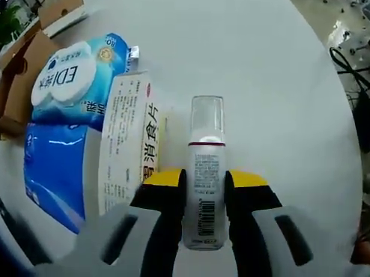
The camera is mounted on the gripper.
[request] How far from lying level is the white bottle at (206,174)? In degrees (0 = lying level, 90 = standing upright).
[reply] 6 degrees.
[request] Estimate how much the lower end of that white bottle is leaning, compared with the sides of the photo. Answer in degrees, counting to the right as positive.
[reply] -1
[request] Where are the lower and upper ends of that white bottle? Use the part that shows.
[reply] (203,250) and (207,95)
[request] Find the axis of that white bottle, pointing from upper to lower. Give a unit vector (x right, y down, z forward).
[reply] x=-0.06, y=0.96, z=-0.27
